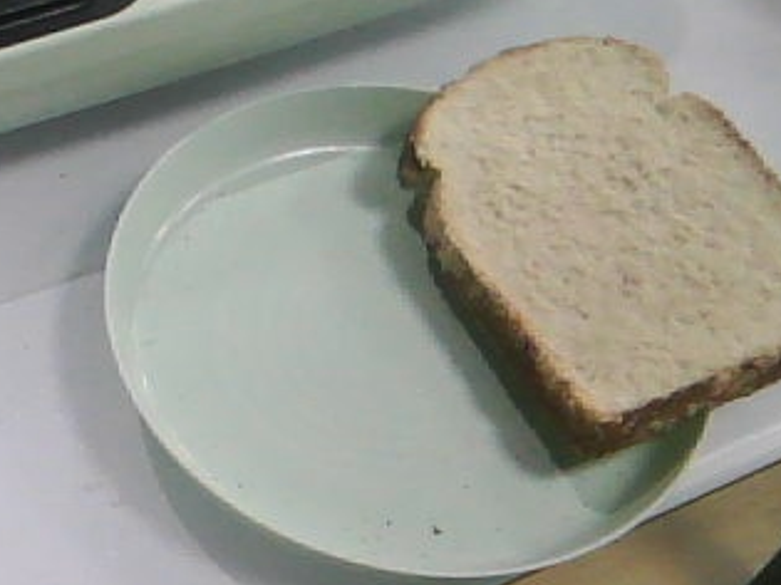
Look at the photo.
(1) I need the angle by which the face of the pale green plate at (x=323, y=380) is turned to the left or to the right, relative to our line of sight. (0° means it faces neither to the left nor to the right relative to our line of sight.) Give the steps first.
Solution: Normal (right, down, forward): [0.27, -0.62, -0.74]
Result: To the right by 16°.
